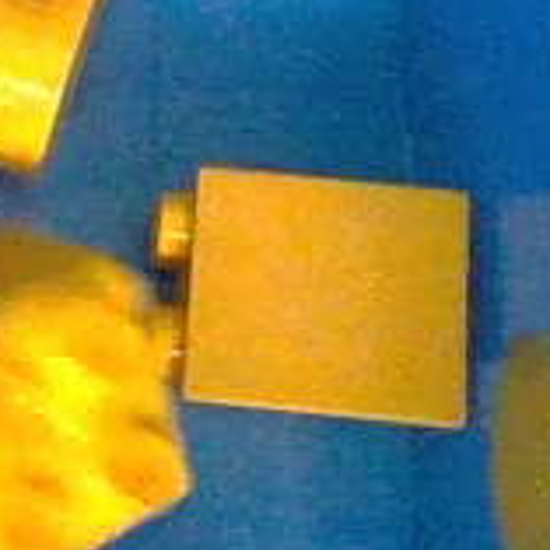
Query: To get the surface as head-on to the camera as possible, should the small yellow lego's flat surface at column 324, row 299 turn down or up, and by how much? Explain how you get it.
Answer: Normal (right, down, forward): [0.13, -0.04, -0.99]
Result: turn it 1° down
